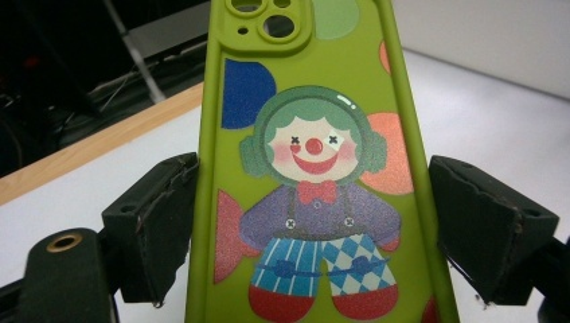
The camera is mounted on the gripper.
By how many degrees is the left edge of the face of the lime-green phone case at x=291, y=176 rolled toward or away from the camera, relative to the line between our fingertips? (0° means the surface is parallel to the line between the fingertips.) Toward the camera by 1 degree.
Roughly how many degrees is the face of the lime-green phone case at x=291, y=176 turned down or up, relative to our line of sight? Up by 17 degrees.
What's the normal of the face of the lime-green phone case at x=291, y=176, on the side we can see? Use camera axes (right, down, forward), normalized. x=0.01, y=-0.34, z=-0.94
